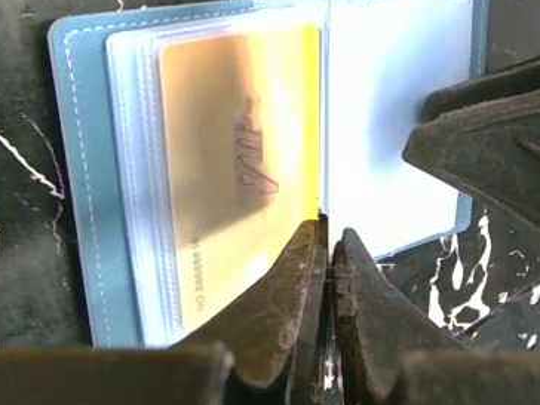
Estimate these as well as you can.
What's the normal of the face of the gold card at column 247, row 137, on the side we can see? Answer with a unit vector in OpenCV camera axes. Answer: [0.51, 0.33, -0.80]
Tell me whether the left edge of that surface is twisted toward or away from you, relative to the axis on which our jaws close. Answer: Toward
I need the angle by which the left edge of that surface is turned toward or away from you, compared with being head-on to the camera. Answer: 29° toward
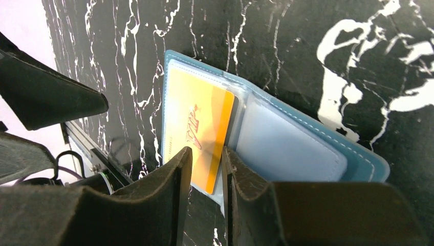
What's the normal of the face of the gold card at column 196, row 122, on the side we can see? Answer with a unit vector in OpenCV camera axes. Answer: [-0.62, 0.27, -0.74]
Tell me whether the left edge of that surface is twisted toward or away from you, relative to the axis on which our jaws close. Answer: Away
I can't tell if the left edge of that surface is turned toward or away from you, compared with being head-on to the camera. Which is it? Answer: Away
